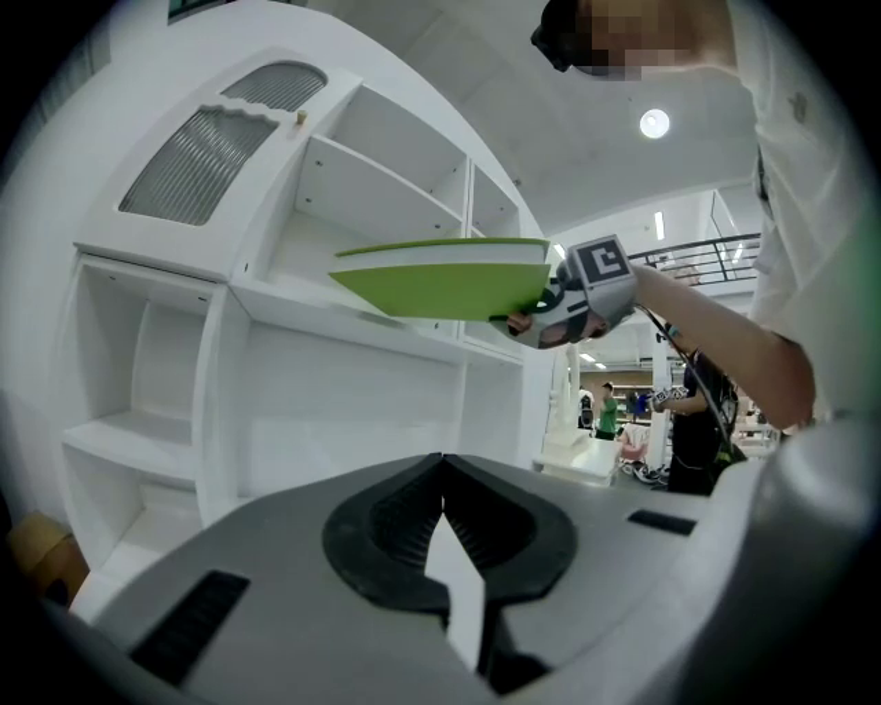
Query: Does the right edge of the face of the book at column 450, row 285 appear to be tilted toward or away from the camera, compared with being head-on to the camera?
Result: toward
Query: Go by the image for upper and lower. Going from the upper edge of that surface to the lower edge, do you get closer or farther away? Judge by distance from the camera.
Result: farther away
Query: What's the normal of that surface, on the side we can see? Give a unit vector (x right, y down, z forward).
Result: [-0.16, 0.97, -0.15]
